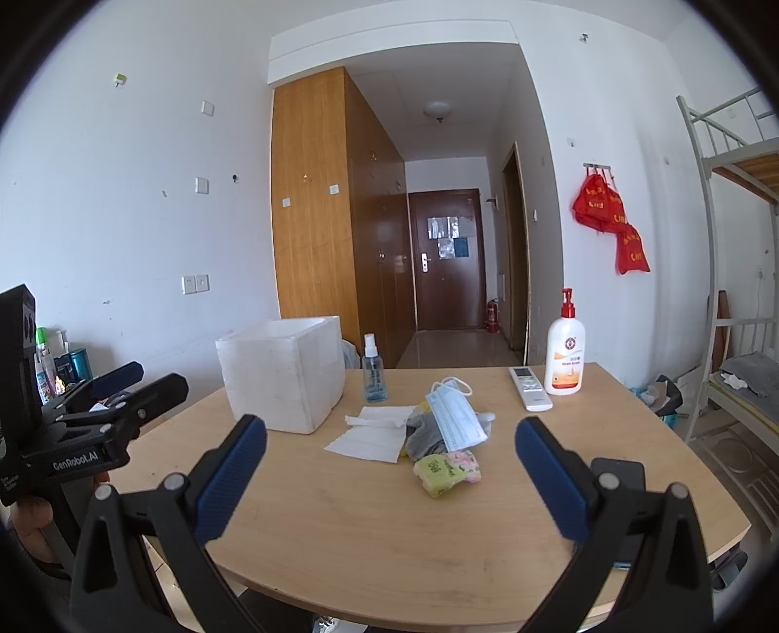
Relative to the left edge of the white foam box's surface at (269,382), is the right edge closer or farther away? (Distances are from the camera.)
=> Closer
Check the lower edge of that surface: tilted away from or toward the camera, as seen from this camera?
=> Away from the camera
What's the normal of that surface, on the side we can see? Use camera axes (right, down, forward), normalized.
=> (-0.20, 0.19, -0.96)
